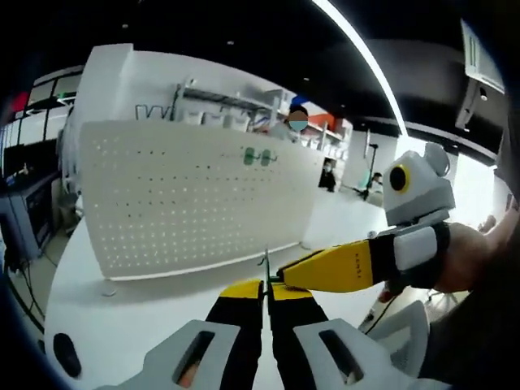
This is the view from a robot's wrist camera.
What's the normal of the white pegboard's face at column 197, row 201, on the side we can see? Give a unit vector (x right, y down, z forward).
[0.58, 0.30, -0.76]
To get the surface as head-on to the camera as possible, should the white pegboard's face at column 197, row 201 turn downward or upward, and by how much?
Turn it up by 20°
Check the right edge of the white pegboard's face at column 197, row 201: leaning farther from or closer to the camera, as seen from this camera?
Farther
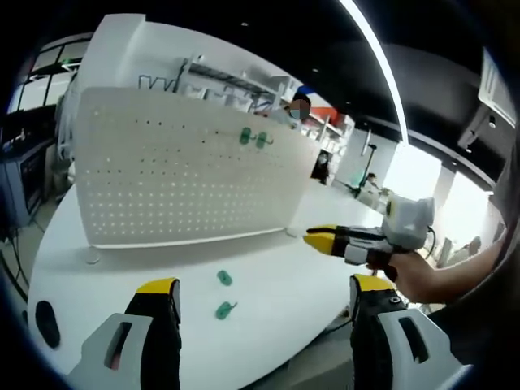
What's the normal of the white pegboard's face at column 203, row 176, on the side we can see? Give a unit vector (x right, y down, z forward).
[0.56, 0.45, -0.70]
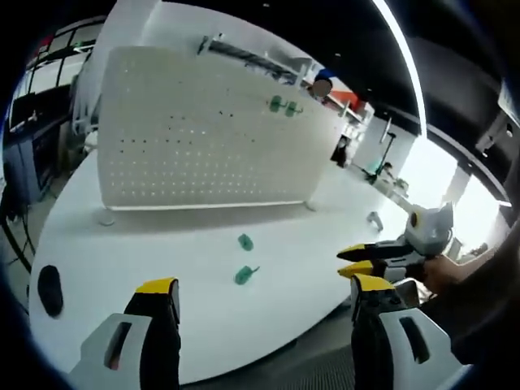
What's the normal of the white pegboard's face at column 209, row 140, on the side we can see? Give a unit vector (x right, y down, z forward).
[0.48, 0.56, -0.68]
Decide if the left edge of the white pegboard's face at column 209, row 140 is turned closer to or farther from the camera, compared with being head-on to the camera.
Closer
